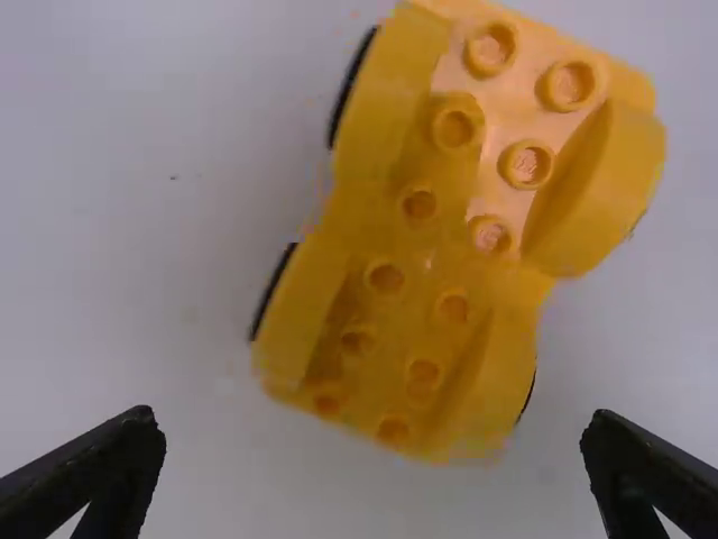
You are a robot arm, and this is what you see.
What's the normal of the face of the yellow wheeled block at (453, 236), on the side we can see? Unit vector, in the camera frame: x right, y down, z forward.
x=-0.07, y=0.21, z=-0.98
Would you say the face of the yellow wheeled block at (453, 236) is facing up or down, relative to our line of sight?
down
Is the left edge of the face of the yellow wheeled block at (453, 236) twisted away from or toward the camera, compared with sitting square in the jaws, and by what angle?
3 deg away from the camera
